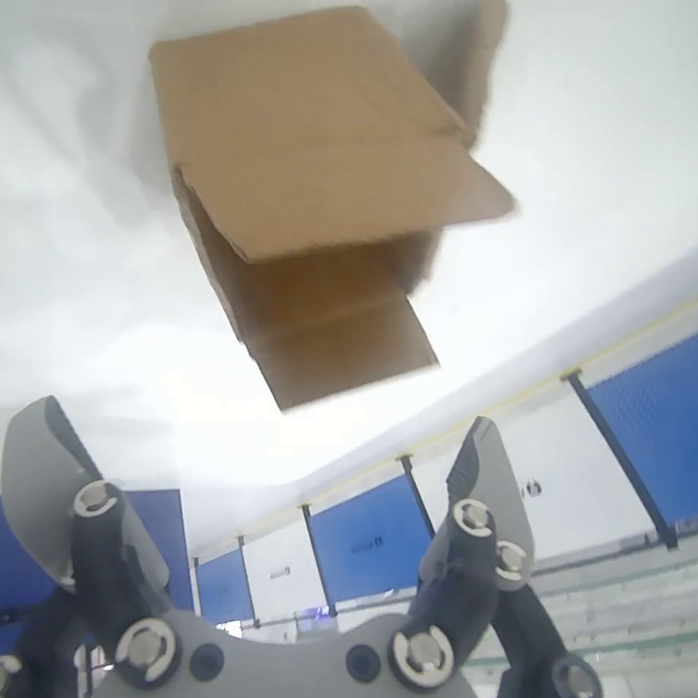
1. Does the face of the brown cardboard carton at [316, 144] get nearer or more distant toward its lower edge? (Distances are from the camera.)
Nearer
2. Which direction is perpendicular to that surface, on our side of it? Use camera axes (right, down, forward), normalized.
(0.14, -0.53, -0.84)
